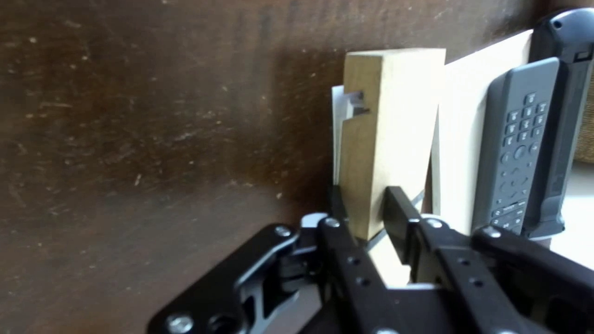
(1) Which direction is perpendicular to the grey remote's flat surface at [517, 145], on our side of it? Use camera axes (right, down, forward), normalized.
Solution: [0.31, 0.41, -0.86]
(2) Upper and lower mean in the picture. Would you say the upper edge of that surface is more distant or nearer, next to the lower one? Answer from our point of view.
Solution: Nearer.
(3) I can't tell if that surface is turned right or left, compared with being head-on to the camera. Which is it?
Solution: Right.
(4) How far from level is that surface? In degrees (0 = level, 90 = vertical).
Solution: 15 degrees.
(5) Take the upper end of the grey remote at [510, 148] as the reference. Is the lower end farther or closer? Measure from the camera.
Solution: Farther.
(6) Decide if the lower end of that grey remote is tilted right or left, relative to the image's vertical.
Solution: Left.
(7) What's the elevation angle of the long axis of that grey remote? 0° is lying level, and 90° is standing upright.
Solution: 1 degree.
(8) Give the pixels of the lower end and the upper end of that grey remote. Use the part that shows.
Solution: [495, 233] and [527, 57]
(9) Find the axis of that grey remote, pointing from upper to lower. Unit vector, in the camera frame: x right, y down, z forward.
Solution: [0.12, 0.89, 0.45]
